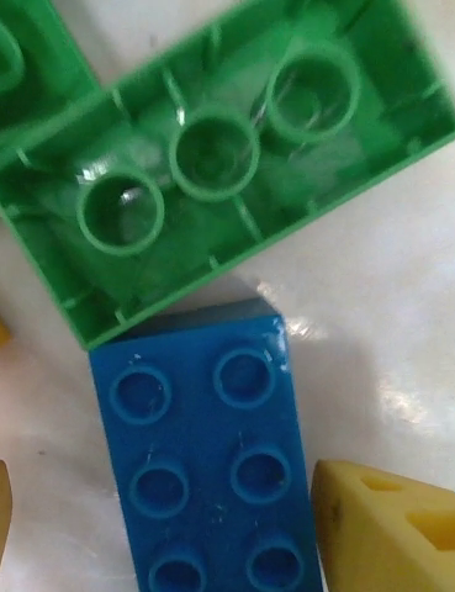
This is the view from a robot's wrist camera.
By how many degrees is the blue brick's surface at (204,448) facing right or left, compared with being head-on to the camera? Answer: right by 2 deg
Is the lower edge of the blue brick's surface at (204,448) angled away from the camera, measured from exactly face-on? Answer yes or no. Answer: yes
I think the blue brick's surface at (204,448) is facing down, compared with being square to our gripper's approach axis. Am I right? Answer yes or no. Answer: no
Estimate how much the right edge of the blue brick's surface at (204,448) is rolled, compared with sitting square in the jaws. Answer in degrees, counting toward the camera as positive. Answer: 4
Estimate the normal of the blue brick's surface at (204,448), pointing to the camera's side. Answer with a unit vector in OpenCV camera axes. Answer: x=0.08, y=0.15, z=-0.99
